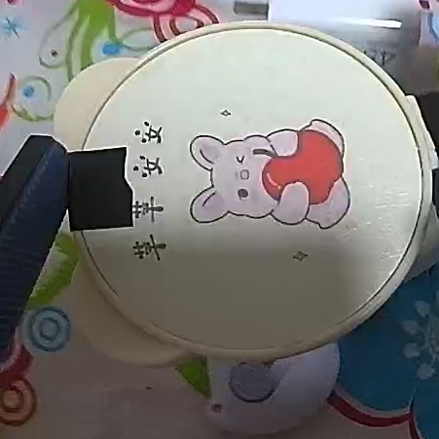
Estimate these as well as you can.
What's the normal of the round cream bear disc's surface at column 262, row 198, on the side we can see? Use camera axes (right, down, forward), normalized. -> (-0.10, -0.22, -0.97)
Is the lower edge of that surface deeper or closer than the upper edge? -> closer
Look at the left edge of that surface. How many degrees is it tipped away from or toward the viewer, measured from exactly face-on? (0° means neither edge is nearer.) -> away from the viewer by 2 deg
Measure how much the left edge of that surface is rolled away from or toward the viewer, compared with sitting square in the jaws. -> away from the viewer by 4 deg
